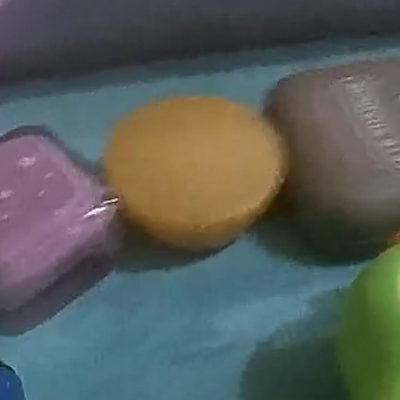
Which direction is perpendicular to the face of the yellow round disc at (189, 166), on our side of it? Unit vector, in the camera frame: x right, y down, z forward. x=-0.01, y=-0.60, z=-0.80
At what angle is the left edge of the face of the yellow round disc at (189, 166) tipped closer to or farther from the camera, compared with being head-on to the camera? 1 degree farther
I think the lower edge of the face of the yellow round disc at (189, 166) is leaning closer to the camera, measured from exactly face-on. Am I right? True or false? True
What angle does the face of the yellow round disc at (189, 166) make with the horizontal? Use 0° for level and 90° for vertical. 4 degrees
